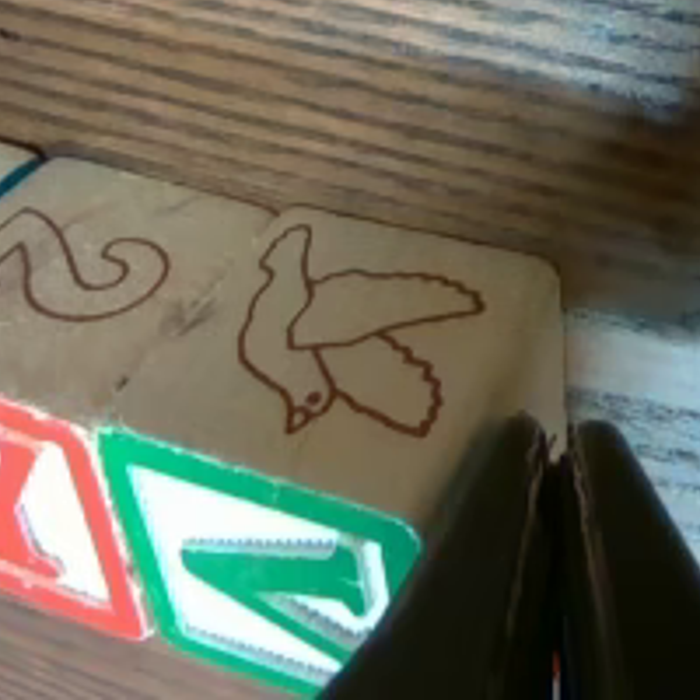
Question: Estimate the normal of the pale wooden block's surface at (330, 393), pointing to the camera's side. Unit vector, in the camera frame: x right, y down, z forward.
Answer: x=-0.14, y=-0.69, z=-0.71

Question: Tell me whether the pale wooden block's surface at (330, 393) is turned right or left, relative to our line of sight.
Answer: left

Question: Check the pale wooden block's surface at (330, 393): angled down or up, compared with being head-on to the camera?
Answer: up

